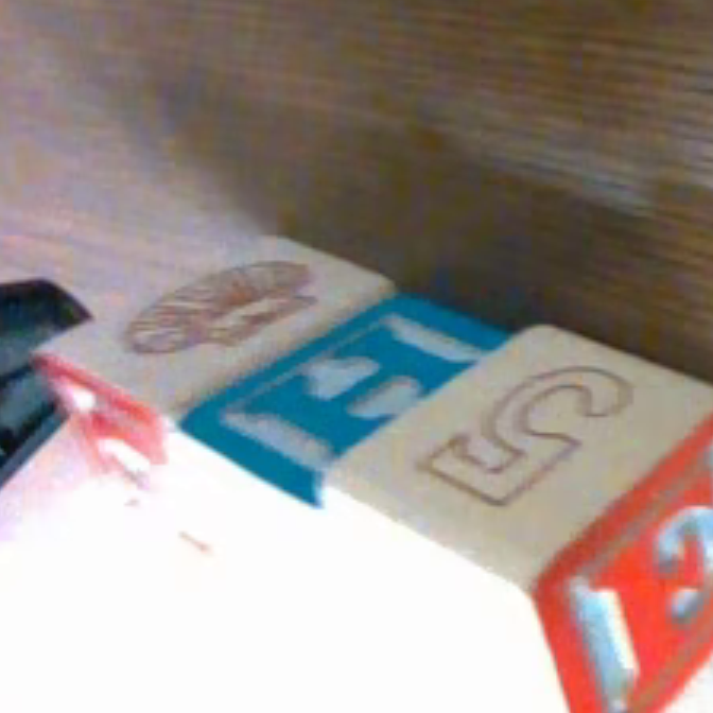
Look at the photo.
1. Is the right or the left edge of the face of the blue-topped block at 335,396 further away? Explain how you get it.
Normal (right, down, forward): x=-0.32, y=-0.80, z=-0.50
Result: Left
